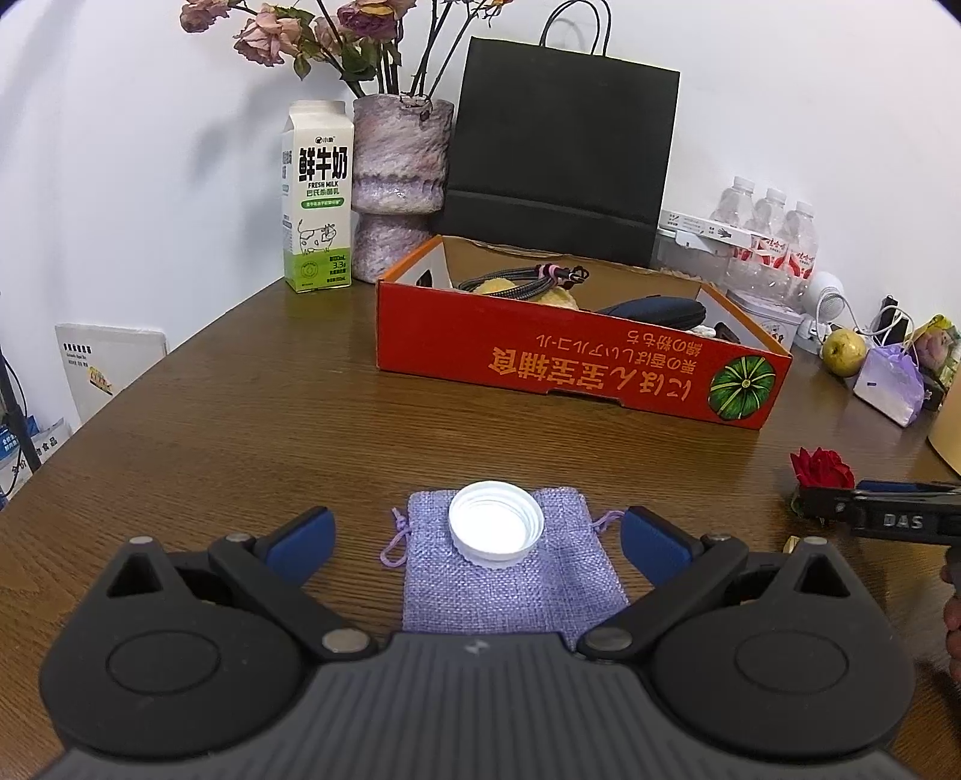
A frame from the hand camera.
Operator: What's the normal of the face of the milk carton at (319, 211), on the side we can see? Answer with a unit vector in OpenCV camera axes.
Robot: (0.56, 0.44, -0.70)
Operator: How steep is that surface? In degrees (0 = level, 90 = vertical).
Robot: 89 degrees.
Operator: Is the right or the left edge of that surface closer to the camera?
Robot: Left.
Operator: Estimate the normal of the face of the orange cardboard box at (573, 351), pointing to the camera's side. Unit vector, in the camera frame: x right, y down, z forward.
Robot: (-0.12, 0.51, -0.85)
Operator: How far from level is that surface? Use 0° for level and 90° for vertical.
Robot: 88 degrees.
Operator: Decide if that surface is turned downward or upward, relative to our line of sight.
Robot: Down.
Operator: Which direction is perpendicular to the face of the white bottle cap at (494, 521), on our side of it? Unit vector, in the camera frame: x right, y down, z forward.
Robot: (0.07, -0.81, -0.59)
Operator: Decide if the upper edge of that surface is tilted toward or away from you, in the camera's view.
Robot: Away.
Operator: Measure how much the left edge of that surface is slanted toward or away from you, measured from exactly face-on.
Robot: Toward by 7 degrees.
